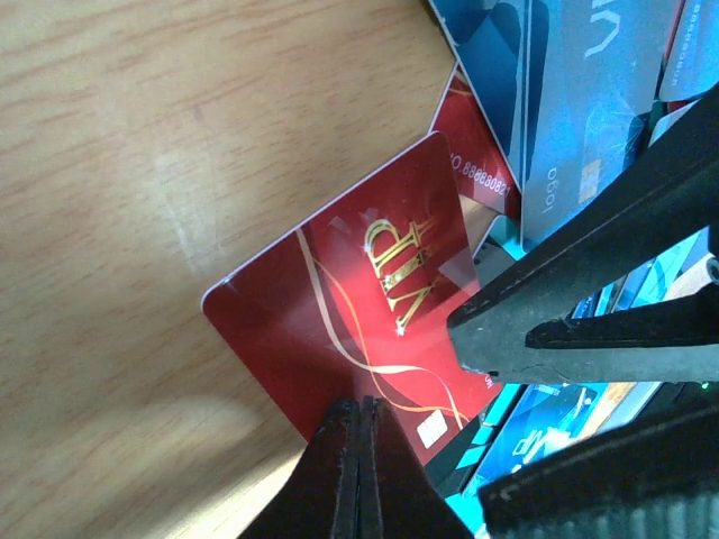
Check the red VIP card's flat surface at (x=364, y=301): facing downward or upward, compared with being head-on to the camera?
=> downward
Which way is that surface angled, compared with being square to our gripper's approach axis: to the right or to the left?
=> to the right
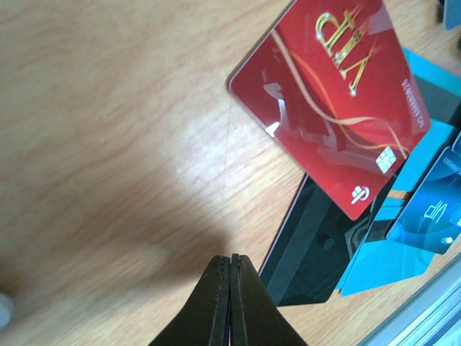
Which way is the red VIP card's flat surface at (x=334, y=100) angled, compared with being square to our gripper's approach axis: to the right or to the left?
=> to the right
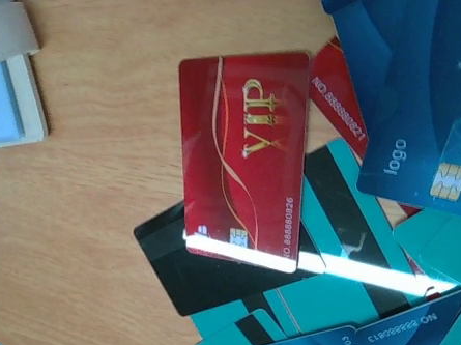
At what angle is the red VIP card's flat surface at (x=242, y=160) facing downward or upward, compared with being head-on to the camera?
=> 11° downward
